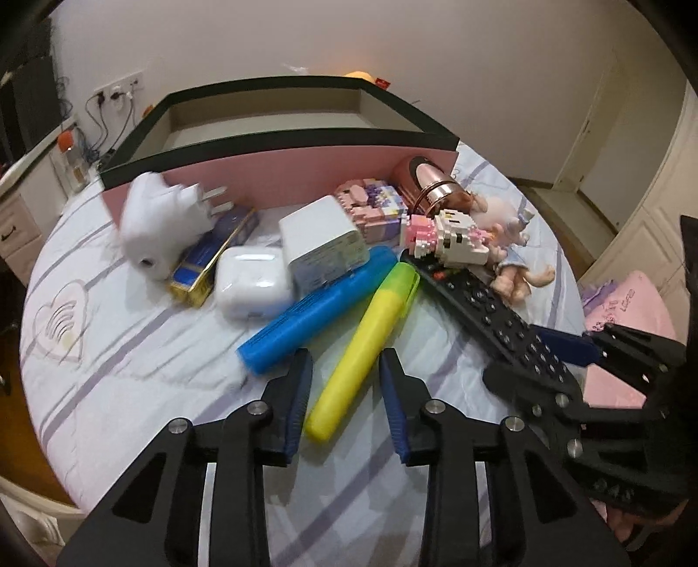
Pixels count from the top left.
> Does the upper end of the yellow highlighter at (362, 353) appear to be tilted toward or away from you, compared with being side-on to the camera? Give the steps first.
Ends: upper (408, 264); lower (312, 439)
Axis, lower to upper (right, down, forward): (0.46, -0.70, 0.54)
Result: Away.
